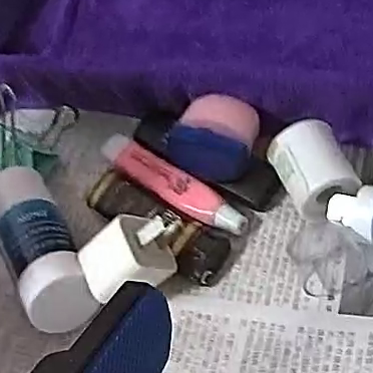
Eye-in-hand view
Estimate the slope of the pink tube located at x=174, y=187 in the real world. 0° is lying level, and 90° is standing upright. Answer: 1 degree
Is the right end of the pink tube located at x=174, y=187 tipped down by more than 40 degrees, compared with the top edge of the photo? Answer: no
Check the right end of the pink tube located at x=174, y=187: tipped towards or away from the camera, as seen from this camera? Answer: towards the camera
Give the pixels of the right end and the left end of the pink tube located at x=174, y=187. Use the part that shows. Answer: x=243, y=227 and x=107, y=145
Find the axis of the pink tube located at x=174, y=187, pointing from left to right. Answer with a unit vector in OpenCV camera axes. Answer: x=0.69, y=0.39, z=-0.62
